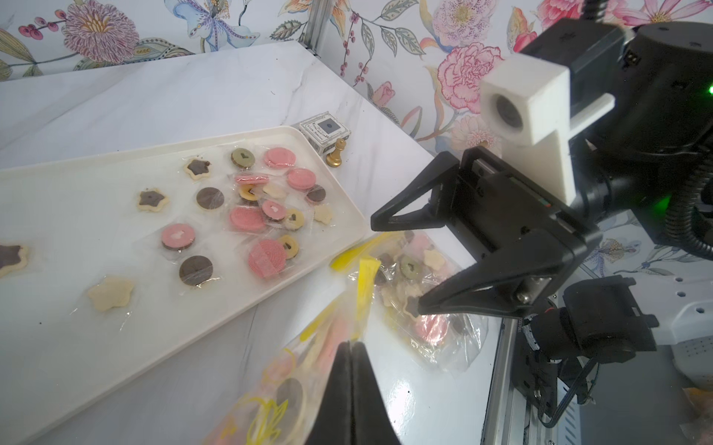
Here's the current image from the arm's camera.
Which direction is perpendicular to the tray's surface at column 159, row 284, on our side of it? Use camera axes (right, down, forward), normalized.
x=0.37, y=-0.52, z=-0.77
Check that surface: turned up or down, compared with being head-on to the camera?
up
